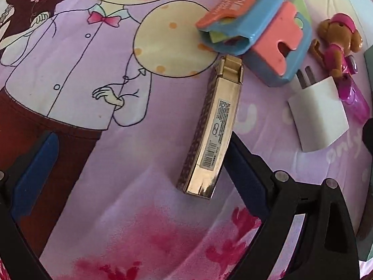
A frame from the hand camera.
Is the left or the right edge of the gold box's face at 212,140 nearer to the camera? Left
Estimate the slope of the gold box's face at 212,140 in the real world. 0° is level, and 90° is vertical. 3°
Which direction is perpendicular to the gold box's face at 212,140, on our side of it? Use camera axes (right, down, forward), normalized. [0.22, -0.05, -0.97]
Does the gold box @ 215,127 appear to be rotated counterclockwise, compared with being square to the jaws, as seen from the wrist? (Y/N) N
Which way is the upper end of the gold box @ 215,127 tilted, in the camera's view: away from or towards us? Away
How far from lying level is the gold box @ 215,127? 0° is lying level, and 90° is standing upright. 3°
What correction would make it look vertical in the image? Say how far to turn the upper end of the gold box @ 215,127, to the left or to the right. Turn it 16° left
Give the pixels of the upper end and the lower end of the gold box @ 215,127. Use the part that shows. 232,56 and 191,195
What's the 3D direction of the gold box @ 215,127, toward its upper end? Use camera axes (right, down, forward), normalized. [0.31, -0.94, 0.11]
